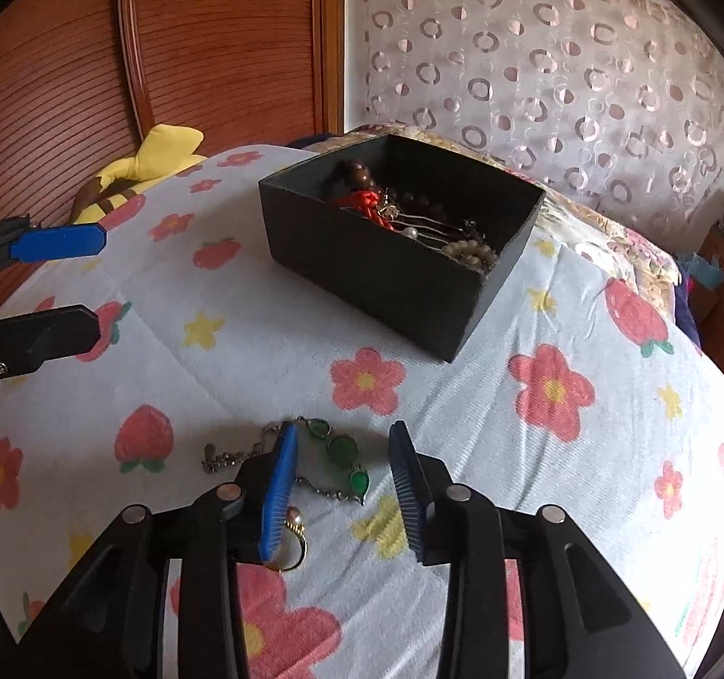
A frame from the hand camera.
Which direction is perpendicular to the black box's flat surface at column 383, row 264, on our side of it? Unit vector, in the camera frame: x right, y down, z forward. (-0.61, 0.61, -0.50)
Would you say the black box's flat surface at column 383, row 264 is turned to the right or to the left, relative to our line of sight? to the left
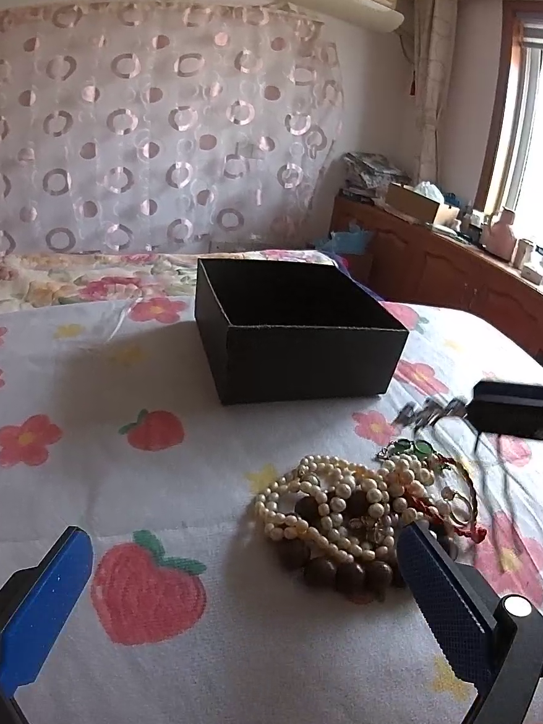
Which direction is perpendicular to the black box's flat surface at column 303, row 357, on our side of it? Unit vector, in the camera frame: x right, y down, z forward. (0.29, 0.54, -0.79)
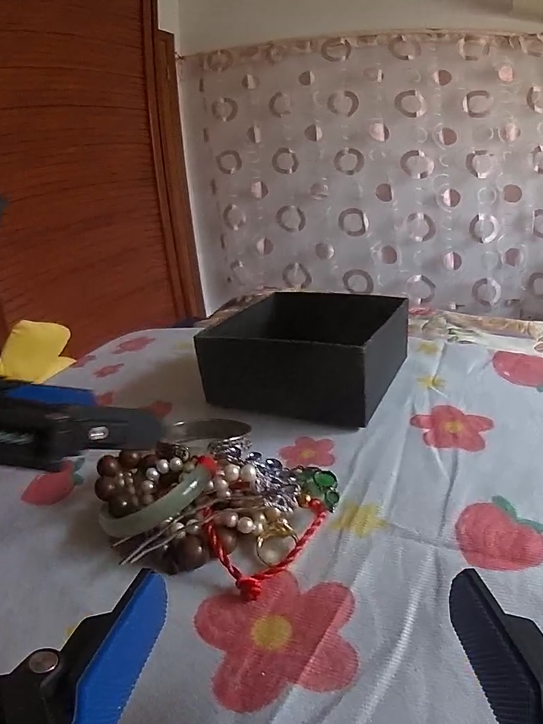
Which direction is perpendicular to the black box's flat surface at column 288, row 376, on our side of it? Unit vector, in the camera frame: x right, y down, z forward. (-0.47, 0.39, -0.79)
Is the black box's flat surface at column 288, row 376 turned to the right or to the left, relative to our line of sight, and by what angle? to the left by 29 degrees
